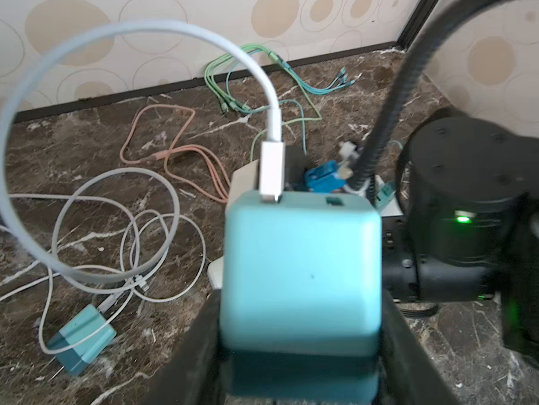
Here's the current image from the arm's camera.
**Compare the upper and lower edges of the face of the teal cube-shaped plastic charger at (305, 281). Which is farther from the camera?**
The lower edge.

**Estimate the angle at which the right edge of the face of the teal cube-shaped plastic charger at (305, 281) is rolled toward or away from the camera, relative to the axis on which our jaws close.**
Toward the camera by 1°.

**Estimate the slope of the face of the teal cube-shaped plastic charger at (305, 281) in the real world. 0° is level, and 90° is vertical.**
37°.

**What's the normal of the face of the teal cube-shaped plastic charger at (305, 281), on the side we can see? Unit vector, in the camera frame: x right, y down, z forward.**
x=-0.10, y=0.14, z=-0.99

